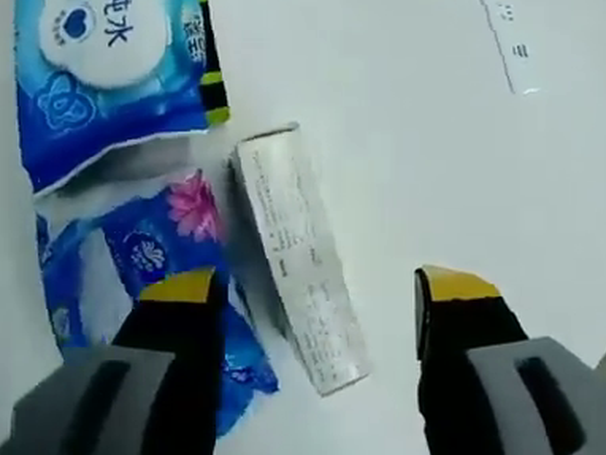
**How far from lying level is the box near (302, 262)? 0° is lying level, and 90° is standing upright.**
1°.

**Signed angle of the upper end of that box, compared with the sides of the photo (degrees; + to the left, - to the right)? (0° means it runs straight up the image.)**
17

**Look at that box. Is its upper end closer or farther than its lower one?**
Closer.

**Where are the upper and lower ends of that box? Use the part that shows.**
(266, 132) and (344, 389)

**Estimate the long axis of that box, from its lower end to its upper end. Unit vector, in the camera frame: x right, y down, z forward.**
[-0.26, -0.95, -0.18]

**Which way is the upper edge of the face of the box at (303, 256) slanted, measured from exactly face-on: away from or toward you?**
Toward me.

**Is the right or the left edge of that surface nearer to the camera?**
The left edge.

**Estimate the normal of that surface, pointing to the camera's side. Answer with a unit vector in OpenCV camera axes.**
[0.31, 0.09, -0.95]

